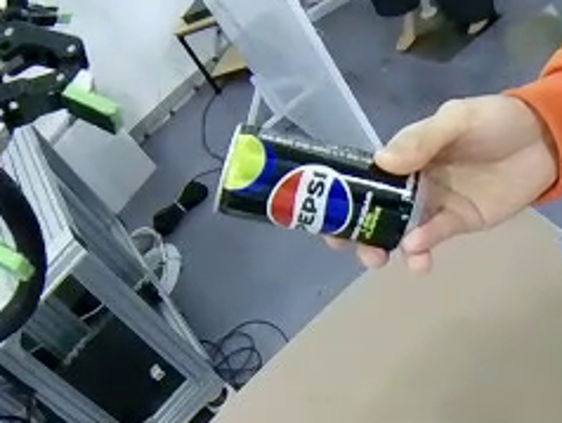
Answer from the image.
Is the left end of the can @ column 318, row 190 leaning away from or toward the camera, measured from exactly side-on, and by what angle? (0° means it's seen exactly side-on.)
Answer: 4 degrees toward the camera
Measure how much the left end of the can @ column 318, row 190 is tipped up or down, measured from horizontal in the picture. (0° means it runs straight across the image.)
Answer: 17 degrees up
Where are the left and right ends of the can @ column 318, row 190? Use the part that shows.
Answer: column 224, row 162 and column 411, row 220
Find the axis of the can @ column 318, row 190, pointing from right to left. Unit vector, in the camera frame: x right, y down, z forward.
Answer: x=-0.95, y=-0.30, z=-0.04
